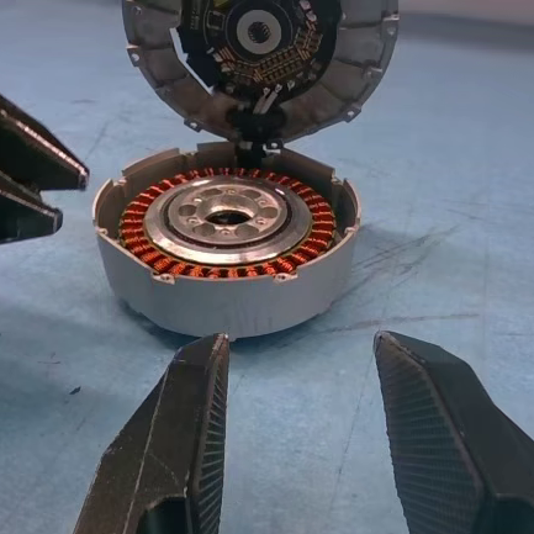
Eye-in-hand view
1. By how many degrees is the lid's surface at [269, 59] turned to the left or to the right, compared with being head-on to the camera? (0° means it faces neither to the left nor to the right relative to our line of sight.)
Left by 7°.
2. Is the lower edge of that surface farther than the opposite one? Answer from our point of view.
Yes.
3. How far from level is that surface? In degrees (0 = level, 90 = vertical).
77°.
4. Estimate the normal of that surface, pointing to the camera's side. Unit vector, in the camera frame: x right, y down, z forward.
x=-0.12, y=0.78, z=-0.62
